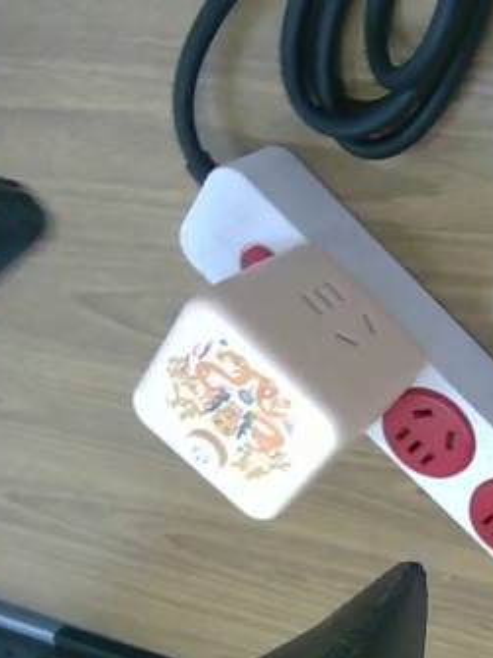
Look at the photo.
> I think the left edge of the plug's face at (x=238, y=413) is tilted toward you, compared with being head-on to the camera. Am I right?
nope
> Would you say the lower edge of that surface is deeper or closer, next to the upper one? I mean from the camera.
deeper
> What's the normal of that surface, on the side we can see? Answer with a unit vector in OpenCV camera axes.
x=-0.57, y=0.38, z=-0.73
